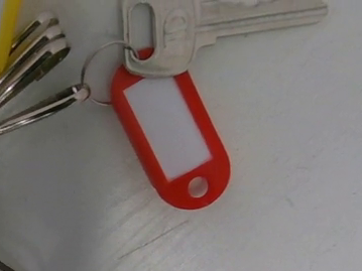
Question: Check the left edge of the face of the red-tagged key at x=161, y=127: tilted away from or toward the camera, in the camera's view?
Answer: toward the camera

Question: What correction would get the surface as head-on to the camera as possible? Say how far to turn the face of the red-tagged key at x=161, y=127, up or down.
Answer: turn it 2 degrees up

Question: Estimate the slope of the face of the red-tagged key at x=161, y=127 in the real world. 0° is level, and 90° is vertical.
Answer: 4 degrees

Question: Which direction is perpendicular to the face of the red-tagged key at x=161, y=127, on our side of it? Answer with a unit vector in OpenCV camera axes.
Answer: x=0.31, y=0.05, z=-0.95

